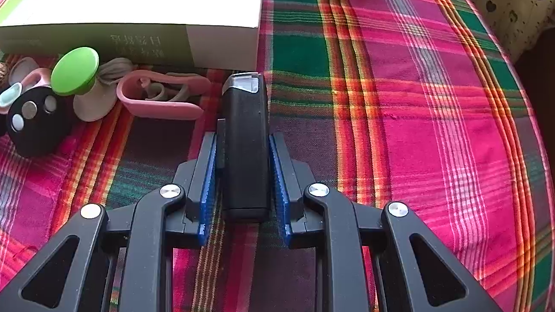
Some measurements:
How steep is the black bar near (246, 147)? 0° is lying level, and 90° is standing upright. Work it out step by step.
Ends: upper (243, 72); lower (248, 221)
Axis, lower to upper (right, down, forward): x=-0.08, y=-0.96, z=0.25
Up: x=0.11, y=-0.36, z=-0.93
Result: 6 deg
